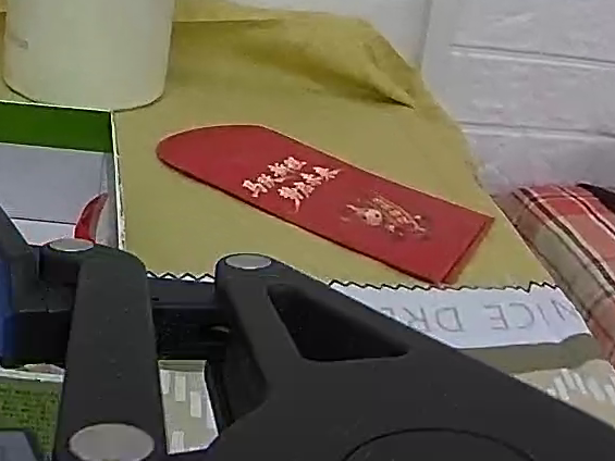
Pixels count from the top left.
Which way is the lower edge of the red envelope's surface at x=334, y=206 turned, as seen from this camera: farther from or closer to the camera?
Closer
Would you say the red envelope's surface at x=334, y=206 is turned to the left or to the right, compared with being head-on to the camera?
Right
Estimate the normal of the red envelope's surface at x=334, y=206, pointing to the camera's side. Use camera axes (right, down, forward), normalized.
x=0.20, y=-0.86, z=-0.48
